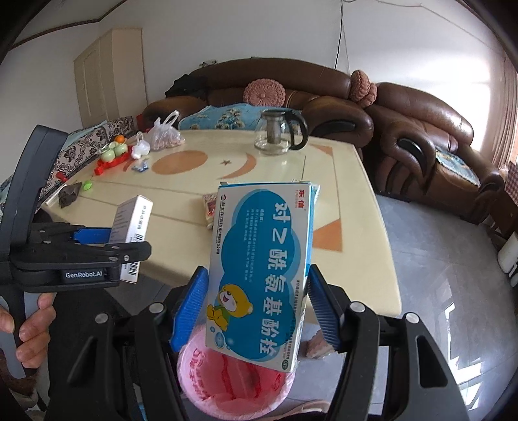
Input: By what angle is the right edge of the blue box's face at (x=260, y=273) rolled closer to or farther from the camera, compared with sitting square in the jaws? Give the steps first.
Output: Normal (right, down, forward): x=-0.39, y=-0.23, z=-0.89
Line between the fingertips: x=1.00, y=0.00, z=0.02
Result: closer by 24 degrees
